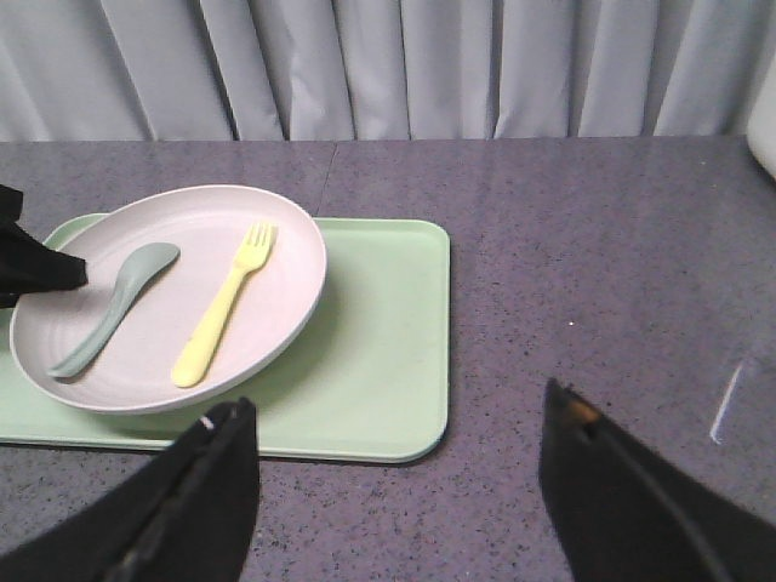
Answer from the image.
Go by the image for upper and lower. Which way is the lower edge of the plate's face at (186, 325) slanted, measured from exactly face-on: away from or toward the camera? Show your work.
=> Normal (right, down, forward): [0.00, -0.76, -0.65]
Result: Toward.
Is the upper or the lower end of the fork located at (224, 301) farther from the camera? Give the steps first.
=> Ends: upper (266, 221); lower (179, 386)
Axis, lower to upper (right, down, forward): [0.16, -0.68, 0.72]
Result: Upper.
